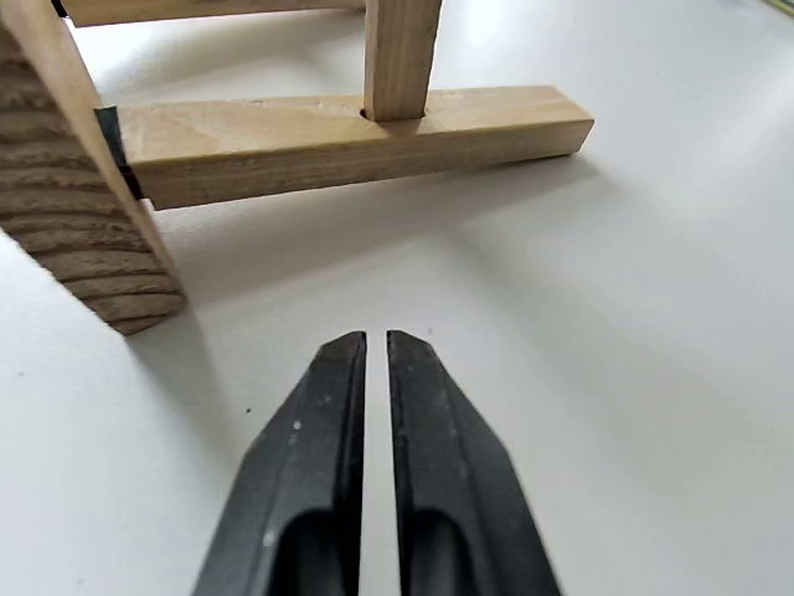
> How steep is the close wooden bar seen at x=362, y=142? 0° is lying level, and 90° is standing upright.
4°
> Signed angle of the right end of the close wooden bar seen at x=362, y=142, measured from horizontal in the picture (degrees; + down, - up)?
-5
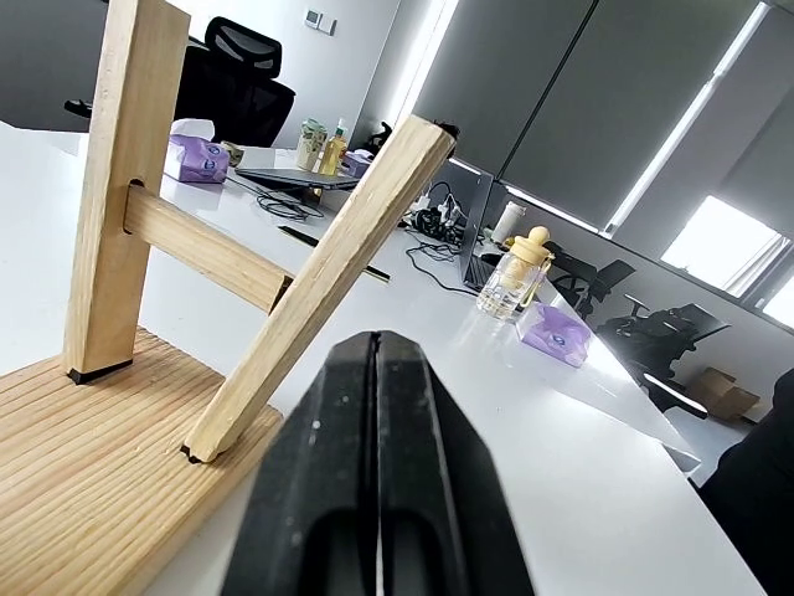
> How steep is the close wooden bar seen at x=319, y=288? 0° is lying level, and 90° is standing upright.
74°
